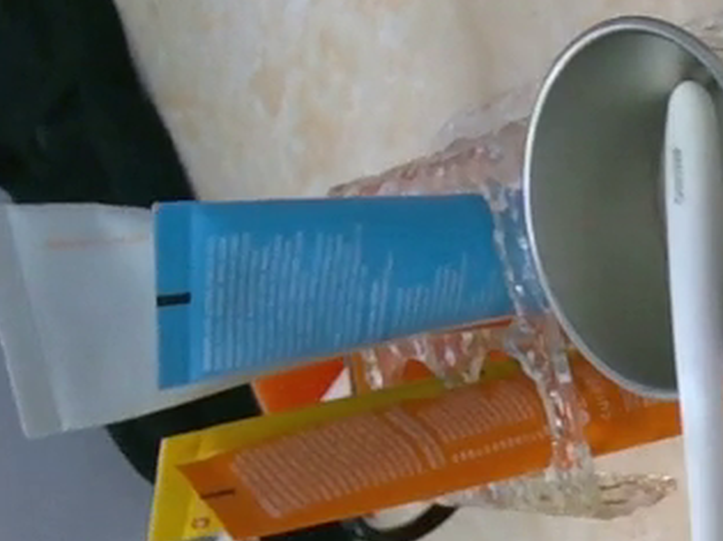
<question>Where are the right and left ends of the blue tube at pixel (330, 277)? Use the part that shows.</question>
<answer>(501, 255) and (136, 303)</answer>
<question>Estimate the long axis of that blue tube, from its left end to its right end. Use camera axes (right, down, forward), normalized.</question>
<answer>(0.94, -0.16, 0.30)</answer>
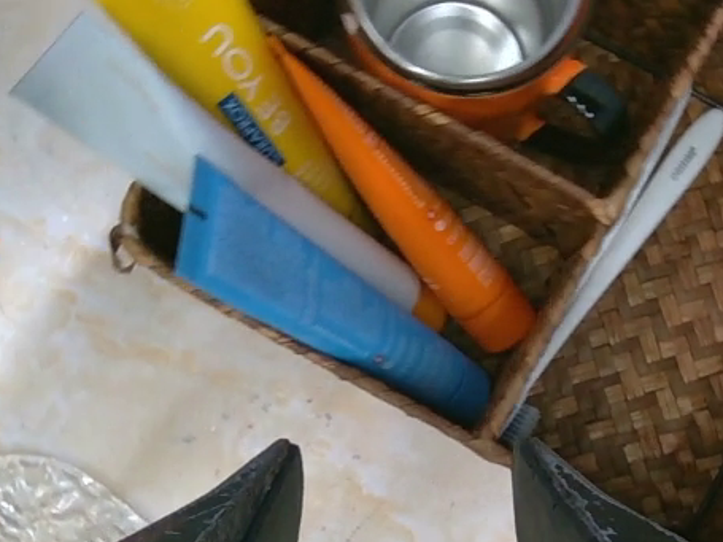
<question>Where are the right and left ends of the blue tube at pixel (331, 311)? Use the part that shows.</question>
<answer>(487, 408) and (163, 208)</answer>
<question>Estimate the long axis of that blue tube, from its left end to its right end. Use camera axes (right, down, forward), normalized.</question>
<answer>(0.69, 0.48, 0.54)</answer>
